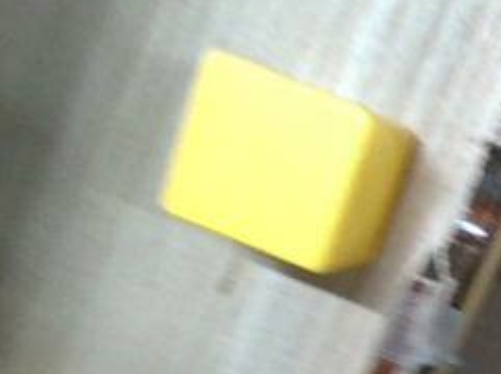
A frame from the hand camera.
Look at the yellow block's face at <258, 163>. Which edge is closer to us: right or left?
right

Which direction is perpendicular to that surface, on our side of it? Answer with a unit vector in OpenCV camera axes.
[-0.42, 0.00, -0.91]

